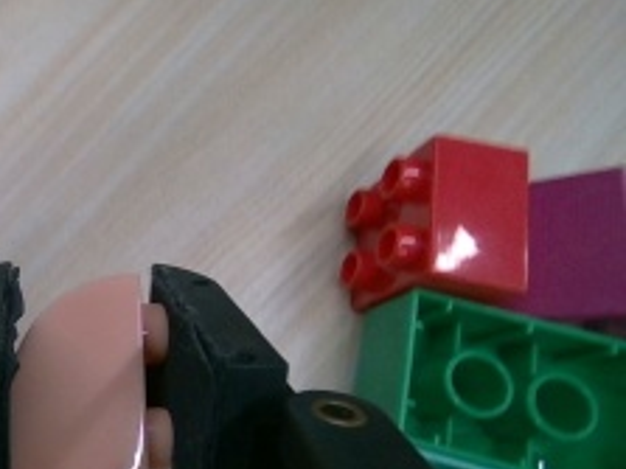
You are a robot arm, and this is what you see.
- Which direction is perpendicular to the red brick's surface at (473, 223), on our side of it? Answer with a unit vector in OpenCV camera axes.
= x=0.39, y=-0.33, z=-0.86
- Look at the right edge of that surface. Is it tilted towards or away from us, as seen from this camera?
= Away
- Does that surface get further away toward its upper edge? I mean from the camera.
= Yes
